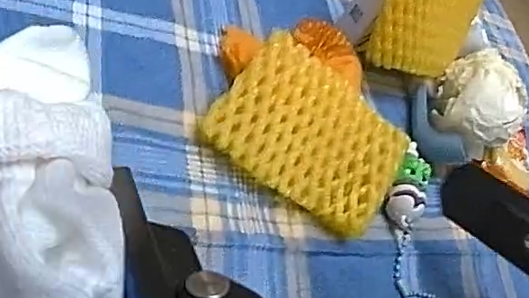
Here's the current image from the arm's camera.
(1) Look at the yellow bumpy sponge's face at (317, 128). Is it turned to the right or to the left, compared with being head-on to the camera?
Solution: to the right
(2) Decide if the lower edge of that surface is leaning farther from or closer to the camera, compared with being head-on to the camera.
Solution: closer to the camera
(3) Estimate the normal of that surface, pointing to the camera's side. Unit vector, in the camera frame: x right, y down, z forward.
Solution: [0.36, -0.10, -0.93]
